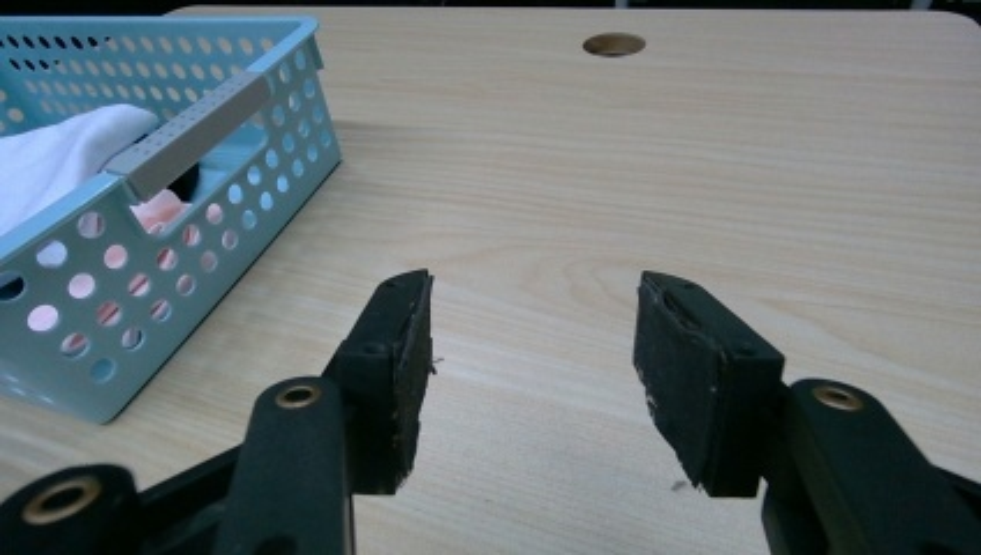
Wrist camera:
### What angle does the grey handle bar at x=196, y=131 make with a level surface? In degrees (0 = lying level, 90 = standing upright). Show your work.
Ends: left x=123, y=187; right x=265, y=79
Axis, right to left (right, down, forward): x=-0.30, y=0.70, z=-0.65
Up: x=-0.10, y=-0.70, z=-0.71
Result: 0 deg

